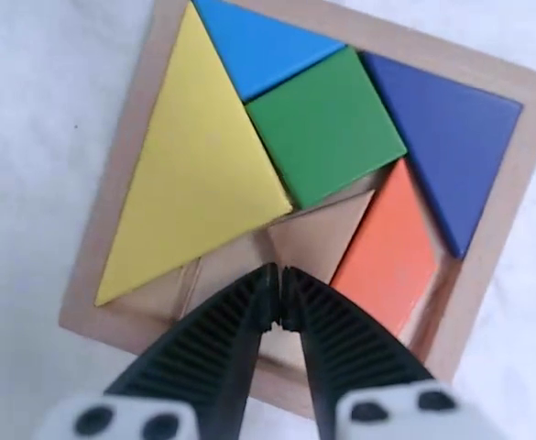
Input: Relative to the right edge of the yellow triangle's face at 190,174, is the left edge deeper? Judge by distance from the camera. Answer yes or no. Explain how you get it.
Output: Normal (right, down, forward): [-0.15, 0.04, -0.99]
Result: Yes
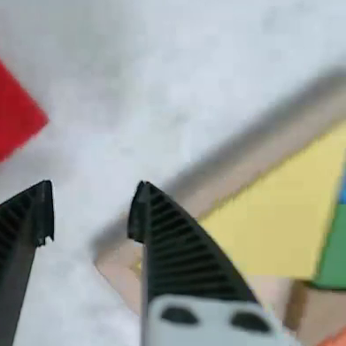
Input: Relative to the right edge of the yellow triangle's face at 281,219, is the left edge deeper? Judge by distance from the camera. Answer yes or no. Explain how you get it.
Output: Normal (right, down, forward): [0.21, 0.29, -0.93]
Result: No
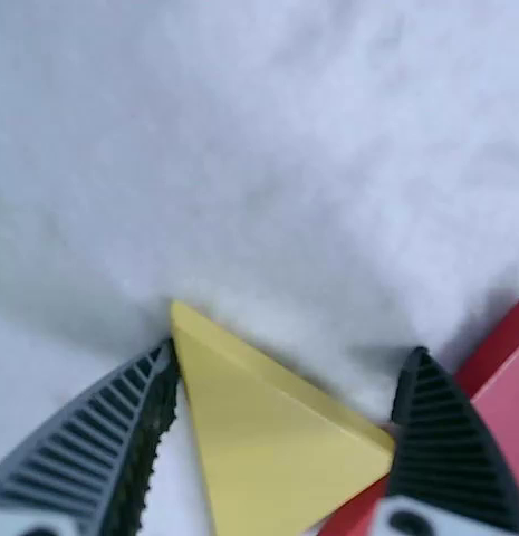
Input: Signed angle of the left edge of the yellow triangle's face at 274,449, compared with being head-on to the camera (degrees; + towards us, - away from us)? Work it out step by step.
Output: Normal (right, down, forward): [-0.02, 0.50, -0.87]
Result: -2
